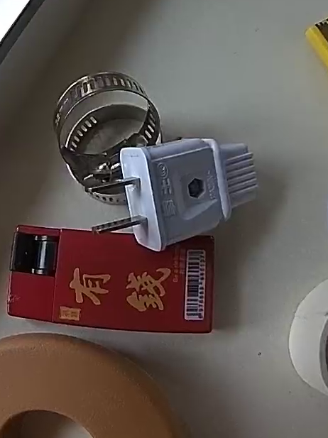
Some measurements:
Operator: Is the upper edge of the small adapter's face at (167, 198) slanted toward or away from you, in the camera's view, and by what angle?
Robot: Toward by 6 degrees.
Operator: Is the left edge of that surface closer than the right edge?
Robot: Yes.
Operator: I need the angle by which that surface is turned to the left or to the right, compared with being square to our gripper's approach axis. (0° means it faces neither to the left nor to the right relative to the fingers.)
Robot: Right by 32 degrees.
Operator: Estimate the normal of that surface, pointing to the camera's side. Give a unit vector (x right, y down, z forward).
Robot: [0.52, 0.13, -0.84]
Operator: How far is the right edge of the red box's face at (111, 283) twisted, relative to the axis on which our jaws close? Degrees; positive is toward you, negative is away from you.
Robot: 4
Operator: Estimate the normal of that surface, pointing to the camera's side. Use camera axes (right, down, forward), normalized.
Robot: [-0.02, -0.17, -0.99]
